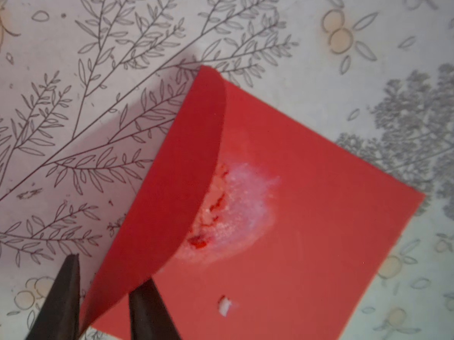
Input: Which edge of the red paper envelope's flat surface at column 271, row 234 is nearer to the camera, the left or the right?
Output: left
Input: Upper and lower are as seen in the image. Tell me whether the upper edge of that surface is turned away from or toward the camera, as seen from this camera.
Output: toward
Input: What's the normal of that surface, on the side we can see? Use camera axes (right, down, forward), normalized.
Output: [0.44, 0.29, -0.85]
